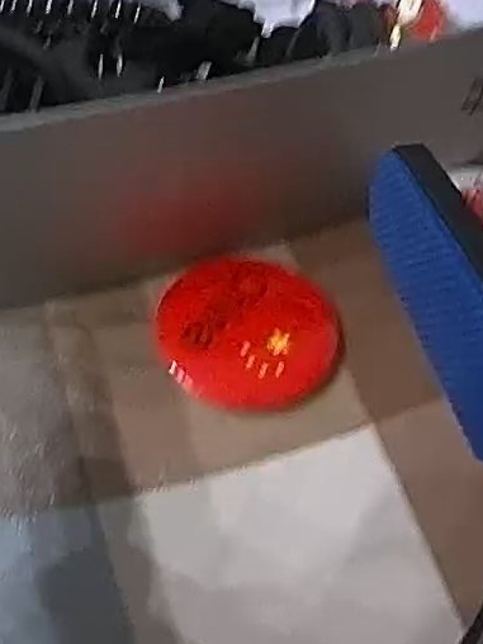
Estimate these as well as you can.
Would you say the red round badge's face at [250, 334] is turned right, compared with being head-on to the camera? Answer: Yes.
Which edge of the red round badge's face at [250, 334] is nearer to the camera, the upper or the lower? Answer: The lower edge.
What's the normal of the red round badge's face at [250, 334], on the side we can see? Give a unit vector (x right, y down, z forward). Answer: (0.18, -0.51, -0.84)
